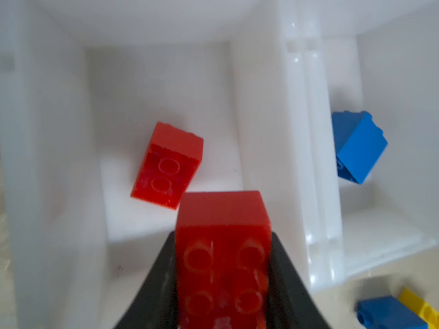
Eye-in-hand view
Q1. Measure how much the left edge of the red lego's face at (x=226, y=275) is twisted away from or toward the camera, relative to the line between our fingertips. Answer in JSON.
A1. {"direction": "none", "degrees": 0}

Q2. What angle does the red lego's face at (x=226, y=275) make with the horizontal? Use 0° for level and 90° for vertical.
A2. 13°

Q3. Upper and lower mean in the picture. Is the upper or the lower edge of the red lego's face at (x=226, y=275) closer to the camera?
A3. Upper

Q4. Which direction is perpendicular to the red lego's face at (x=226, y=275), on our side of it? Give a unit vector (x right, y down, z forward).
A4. [-0.01, 0.28, -0.96]

